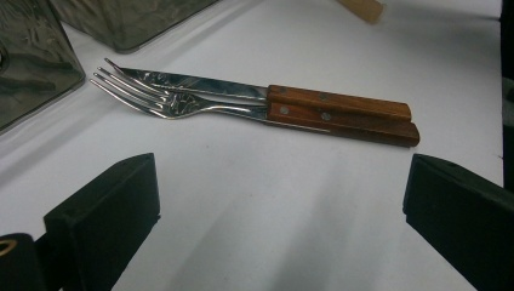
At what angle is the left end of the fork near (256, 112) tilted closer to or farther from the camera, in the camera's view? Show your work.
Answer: Ends: left (89, 90); right (420, 135)
Axis, right to left (right, down, forward): (-0.99, -0.14, 0.03)
Result: Farther by 4 degrees.
